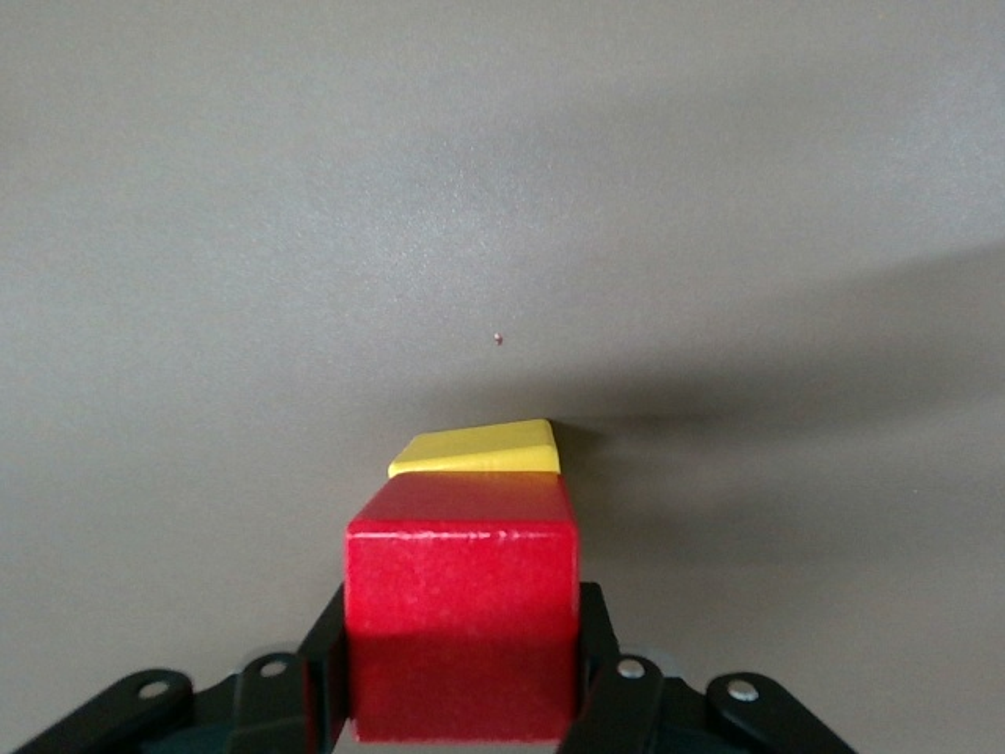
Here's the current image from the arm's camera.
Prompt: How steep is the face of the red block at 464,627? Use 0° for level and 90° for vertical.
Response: 1 deg.

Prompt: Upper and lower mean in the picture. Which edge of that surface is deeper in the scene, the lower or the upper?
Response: Lower.

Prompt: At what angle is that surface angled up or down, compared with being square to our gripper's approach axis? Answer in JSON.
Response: {"direction": "down", "degrees": 4}

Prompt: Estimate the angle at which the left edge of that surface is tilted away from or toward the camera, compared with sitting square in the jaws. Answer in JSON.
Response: {"direction": "away", "degrees": 1}

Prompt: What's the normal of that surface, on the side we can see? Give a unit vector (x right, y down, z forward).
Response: [-0.03, 0.15, -0.99]

